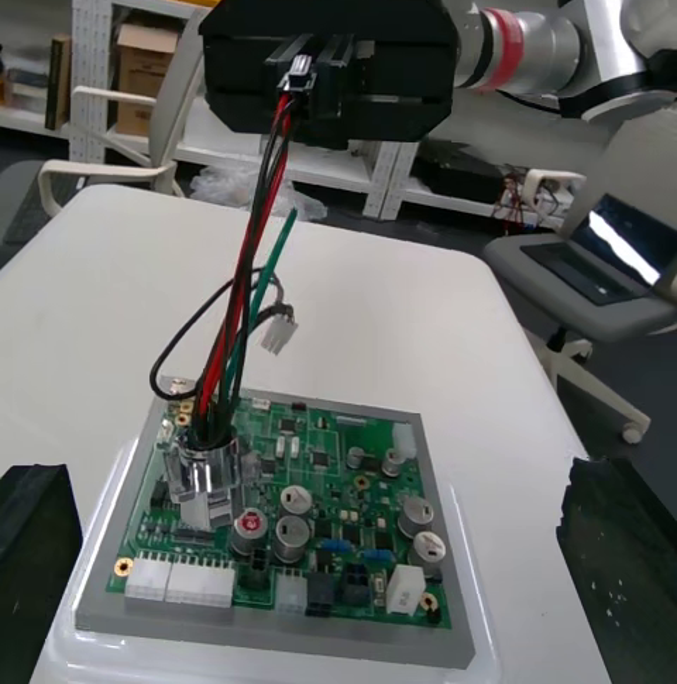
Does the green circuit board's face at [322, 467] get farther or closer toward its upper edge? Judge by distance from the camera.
farther
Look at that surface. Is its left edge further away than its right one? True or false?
false
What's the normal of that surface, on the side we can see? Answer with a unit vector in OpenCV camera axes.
x=0.21, y=-0.79, z=-0.58
